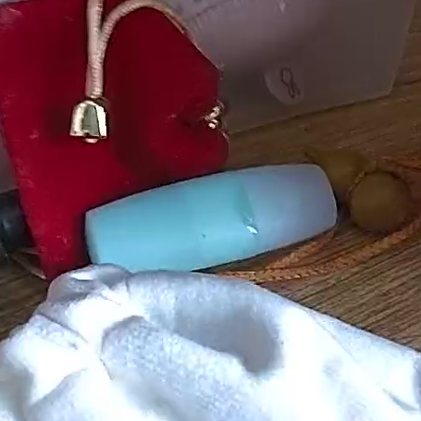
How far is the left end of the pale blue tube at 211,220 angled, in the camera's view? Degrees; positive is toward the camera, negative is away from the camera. 25
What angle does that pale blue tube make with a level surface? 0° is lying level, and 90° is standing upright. 10 degrees
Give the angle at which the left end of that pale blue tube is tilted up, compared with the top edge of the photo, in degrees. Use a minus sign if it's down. -13
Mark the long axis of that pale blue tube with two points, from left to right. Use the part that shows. 87,250 and 336,192
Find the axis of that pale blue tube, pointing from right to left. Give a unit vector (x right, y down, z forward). [-0.89, 0.20, -0.40]
